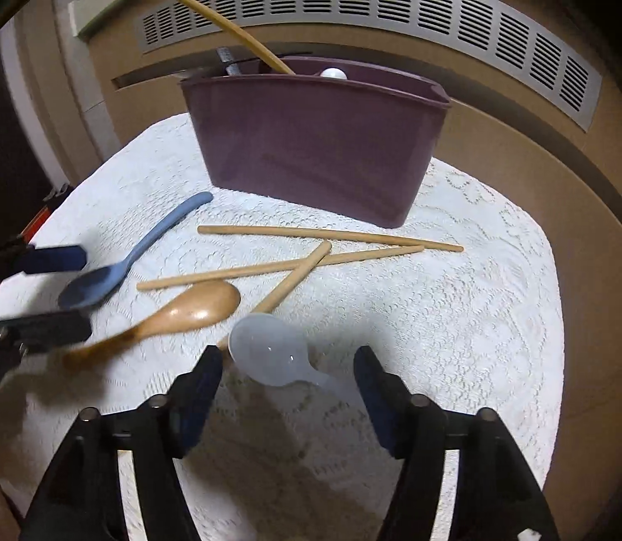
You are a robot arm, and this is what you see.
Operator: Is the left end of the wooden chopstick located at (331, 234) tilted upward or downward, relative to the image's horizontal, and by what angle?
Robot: 4 degrees up.
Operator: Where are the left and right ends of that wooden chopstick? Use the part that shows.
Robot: (197, 229) and (463, 249)
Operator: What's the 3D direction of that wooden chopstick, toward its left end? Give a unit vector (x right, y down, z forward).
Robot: [-1.00, -0.07, -0.01]
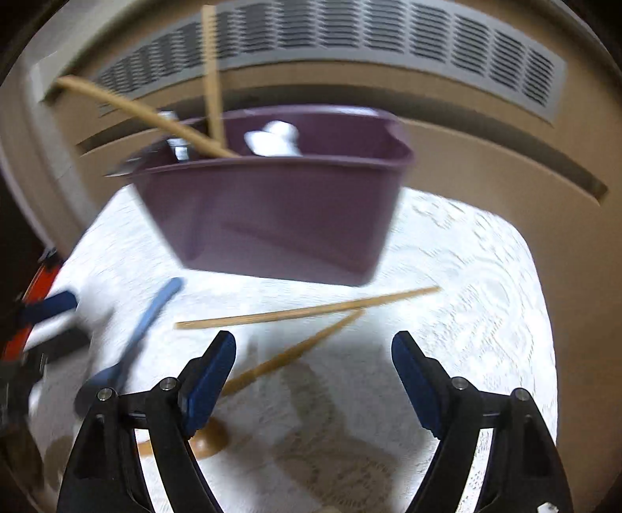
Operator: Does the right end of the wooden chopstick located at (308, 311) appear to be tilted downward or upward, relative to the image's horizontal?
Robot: Up.
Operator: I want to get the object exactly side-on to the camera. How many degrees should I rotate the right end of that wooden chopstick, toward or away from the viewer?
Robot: Turn it 1 degree toward the viewer.
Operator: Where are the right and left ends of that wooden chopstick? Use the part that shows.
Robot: (440, 288) and (174, 326)
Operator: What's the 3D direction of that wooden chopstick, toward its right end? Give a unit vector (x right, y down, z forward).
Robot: [0.99, -0.13, 0.06]
